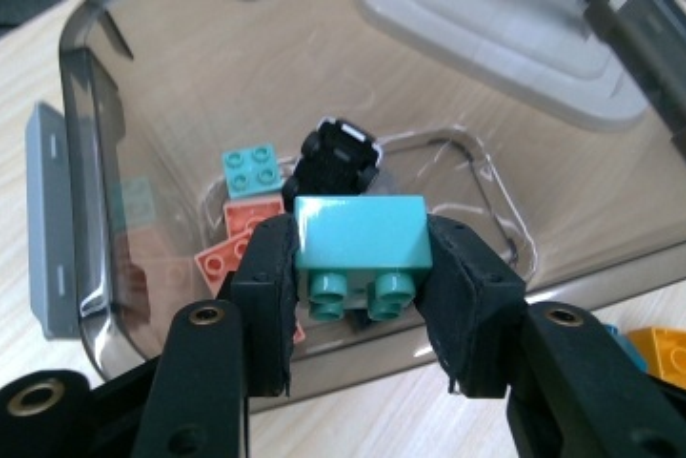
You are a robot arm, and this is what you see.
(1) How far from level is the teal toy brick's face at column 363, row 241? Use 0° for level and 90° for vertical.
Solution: 8 degrees.
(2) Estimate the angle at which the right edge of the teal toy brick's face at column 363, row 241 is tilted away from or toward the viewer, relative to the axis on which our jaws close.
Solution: 0 degrees.
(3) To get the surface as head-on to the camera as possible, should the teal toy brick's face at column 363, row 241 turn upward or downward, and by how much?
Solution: Turn it downward by 29 degrees.
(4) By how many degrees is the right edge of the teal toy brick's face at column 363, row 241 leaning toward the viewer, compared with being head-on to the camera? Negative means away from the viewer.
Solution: -6
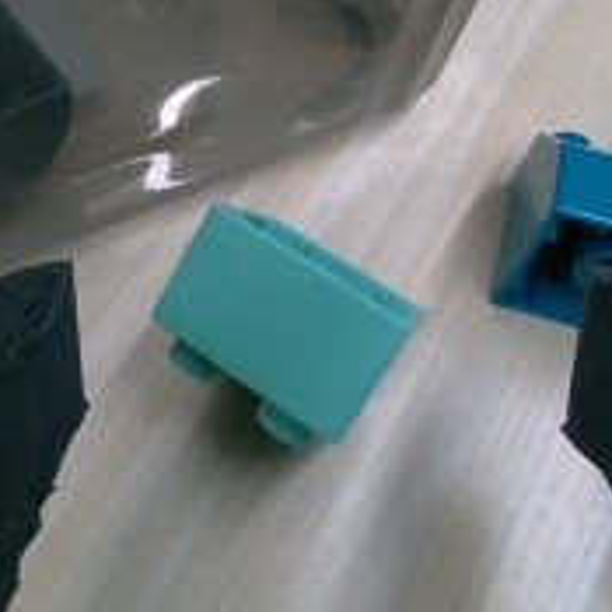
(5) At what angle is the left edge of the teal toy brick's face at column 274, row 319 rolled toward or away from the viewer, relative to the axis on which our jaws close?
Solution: Away from the viewer by 5 degrees.
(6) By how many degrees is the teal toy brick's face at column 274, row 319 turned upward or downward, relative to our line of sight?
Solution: Downward by 3 degrees.
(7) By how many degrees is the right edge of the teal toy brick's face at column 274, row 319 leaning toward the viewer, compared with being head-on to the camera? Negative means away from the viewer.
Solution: 4
